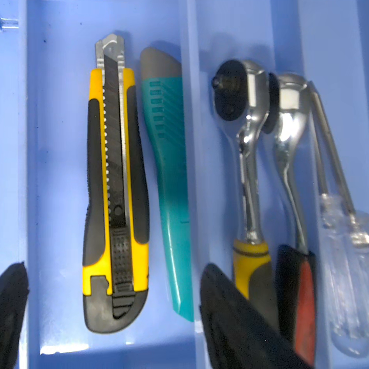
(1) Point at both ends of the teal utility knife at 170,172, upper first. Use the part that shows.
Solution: 158,45 and 184,320
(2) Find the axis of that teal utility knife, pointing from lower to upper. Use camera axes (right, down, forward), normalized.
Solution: (-0.08, -0.98, -0.19)
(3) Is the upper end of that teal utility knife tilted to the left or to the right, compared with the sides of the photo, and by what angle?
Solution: To the left by 6 degrees.
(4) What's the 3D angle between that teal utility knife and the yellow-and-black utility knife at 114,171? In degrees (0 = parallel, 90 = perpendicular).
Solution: 8 degrees.
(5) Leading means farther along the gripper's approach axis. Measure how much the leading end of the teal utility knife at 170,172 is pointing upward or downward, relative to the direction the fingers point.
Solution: Upward by 62 degrees.
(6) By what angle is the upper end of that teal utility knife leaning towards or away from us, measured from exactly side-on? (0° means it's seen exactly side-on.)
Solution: Towards us by 10 degrees.
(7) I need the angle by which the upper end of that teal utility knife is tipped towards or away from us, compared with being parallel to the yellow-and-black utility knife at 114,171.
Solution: Towards us by 8 degrees.
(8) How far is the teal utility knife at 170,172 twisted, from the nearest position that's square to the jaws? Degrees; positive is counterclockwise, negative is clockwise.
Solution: 6
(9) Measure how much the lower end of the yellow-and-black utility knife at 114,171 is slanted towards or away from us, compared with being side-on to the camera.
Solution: 0 degrees.
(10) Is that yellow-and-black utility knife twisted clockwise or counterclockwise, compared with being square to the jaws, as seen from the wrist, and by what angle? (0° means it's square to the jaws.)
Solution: Counterclockwise by 2 degrees.
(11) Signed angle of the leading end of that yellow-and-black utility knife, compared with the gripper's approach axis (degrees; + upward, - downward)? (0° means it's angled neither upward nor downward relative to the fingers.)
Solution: 55
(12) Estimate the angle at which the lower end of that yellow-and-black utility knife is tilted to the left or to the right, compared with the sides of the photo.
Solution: To the right by 2 degrees.
